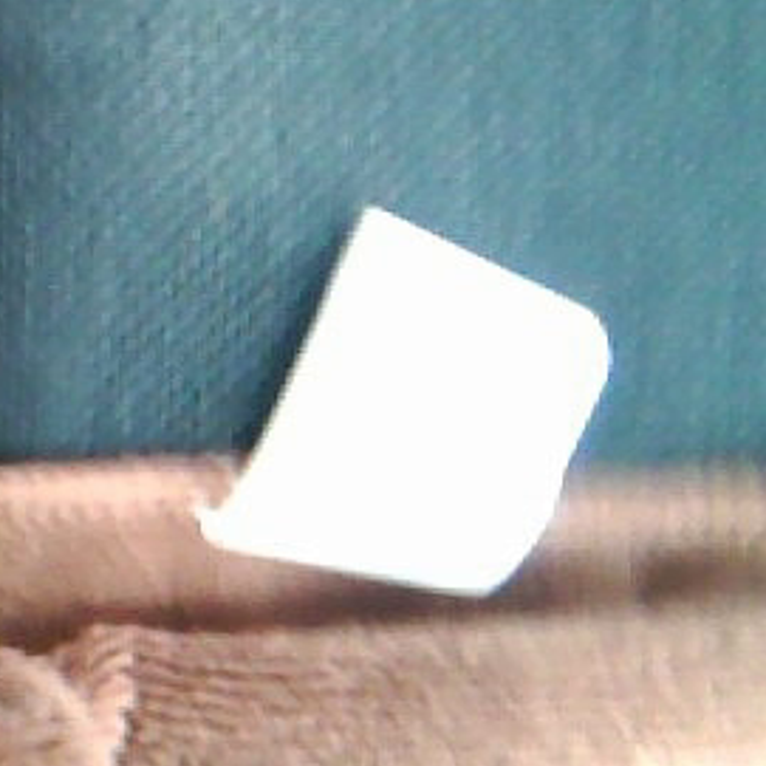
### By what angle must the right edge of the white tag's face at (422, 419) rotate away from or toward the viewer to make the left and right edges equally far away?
turn it 35° toward the viewer

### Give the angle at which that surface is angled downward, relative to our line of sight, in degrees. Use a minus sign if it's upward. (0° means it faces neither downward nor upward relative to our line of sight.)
4

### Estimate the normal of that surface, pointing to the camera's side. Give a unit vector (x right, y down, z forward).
[0.55, 0.03, -0.83]

